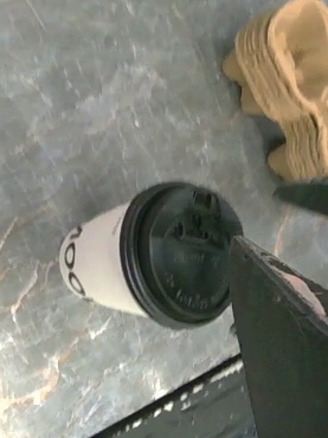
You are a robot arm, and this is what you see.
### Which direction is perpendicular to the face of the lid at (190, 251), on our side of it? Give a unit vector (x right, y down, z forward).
(0.58, -0.11, -0.81)

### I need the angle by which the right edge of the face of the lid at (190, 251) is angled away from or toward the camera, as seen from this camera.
38° away from the camera.

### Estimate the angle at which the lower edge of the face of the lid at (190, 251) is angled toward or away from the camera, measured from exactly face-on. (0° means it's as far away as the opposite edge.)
5° toward the camera.

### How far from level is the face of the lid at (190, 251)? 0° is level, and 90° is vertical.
3°.

